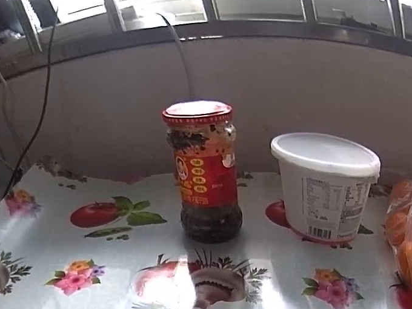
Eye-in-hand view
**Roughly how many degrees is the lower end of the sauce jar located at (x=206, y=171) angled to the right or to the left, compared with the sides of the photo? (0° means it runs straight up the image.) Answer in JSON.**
{"direction": "right", "degrees": 6}

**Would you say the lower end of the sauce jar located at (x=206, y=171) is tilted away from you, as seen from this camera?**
Yes

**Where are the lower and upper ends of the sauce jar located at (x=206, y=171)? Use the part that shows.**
(x=212, y=242) and (x=197, y=100)

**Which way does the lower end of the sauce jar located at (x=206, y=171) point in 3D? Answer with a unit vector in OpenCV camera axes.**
(0.07, 0.95, 0.31)

